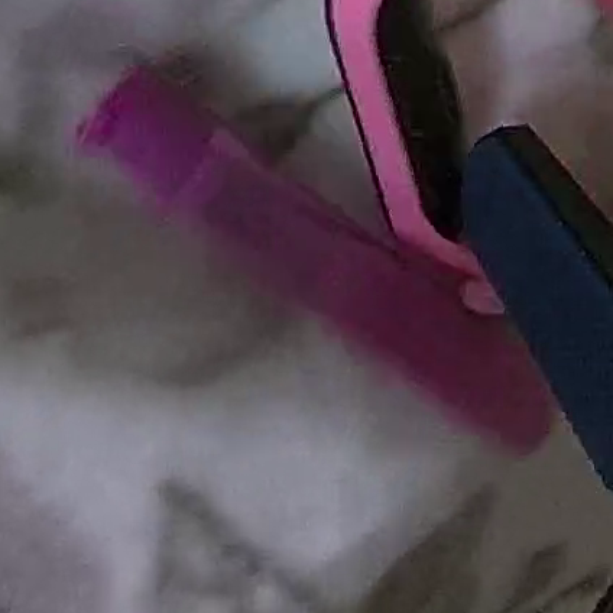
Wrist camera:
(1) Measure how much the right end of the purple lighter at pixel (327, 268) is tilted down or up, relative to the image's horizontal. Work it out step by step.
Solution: Ends: right (555, 423); left (103, 99)
Result: 36° down
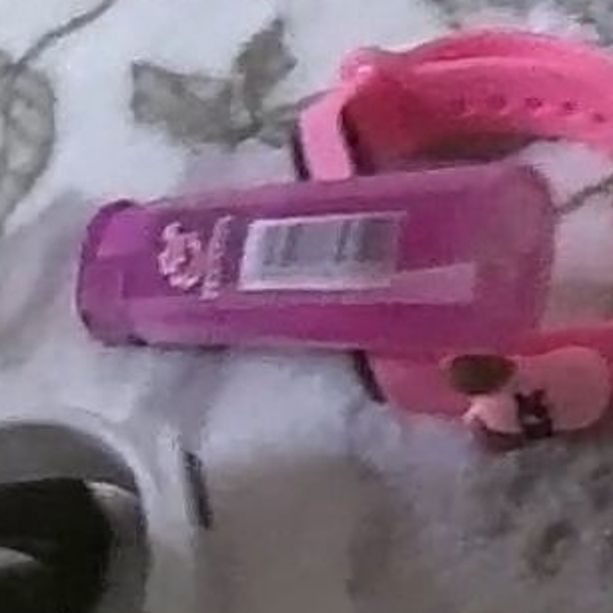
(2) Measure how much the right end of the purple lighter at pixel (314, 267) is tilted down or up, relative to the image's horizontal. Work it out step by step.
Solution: Ends: right (553, 263); left (77, 280)
Result: 2° up
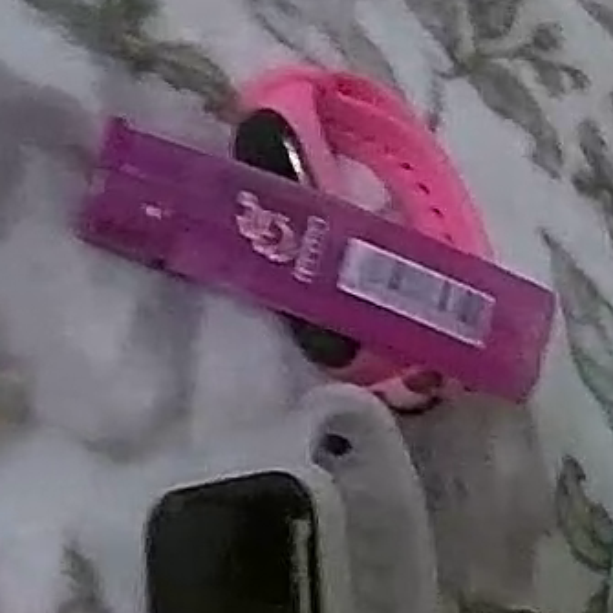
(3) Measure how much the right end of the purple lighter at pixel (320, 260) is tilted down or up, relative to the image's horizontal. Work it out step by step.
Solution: Ends: right (542, 360); left (90, 173)
Result: 23° down
